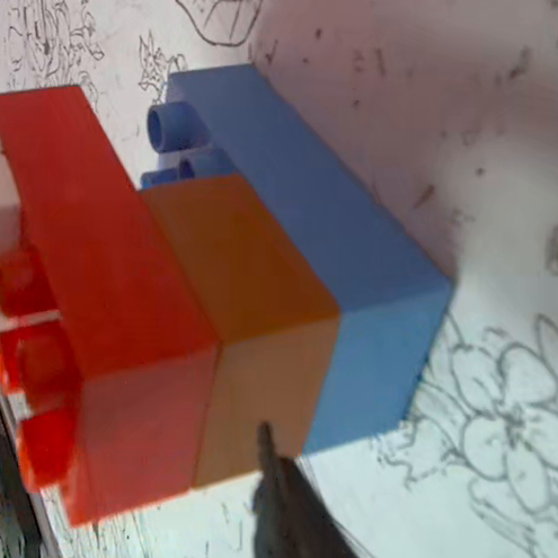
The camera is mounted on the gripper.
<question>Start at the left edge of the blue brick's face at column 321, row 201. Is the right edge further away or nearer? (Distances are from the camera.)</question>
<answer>Further away</answer>
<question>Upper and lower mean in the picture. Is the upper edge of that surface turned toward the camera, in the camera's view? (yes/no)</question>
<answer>No</answer>
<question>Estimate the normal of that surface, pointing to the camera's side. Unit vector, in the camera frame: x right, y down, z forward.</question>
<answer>x=0.16, y=-0.70, z=-0.70</answer>
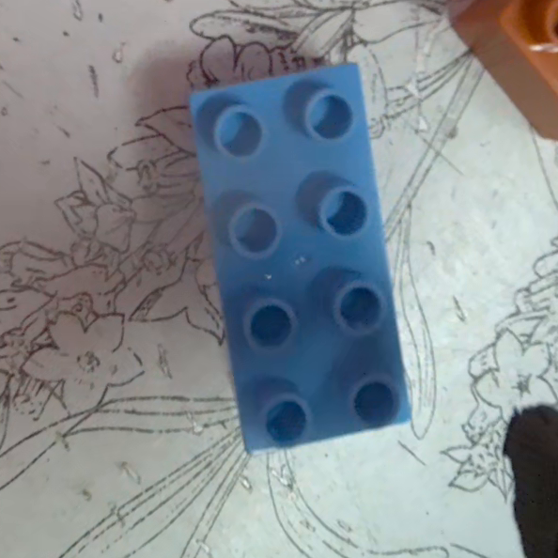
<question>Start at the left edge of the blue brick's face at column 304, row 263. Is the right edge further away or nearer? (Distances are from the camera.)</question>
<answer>Further away</answer>
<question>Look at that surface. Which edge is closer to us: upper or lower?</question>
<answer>The upper edge</answer>
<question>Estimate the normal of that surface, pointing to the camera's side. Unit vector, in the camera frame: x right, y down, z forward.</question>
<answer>x=0.13, y=0.26, z=-0.96</answer>
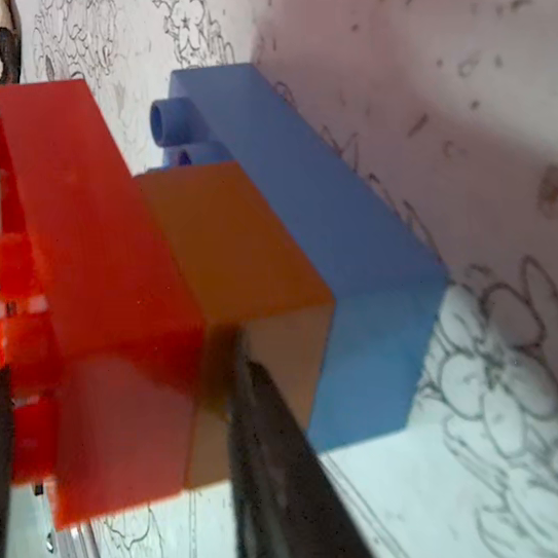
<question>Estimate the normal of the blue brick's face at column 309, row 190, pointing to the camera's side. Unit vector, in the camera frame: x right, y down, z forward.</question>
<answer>x=0.17, y=-0.73, z=-0.66</answer>
